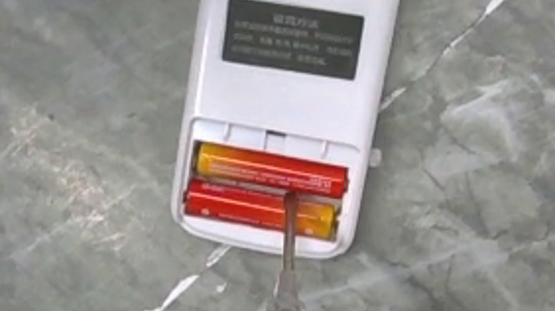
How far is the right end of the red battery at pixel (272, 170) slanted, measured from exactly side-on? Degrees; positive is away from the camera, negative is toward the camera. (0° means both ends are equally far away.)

-3

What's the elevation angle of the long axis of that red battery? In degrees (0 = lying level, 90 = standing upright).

1 degree

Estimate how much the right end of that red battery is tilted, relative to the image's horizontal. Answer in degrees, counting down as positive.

10

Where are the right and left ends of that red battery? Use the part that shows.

(347, 184) and (197, 157)

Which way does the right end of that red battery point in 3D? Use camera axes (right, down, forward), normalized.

(0.98, 0.17, -0.06)

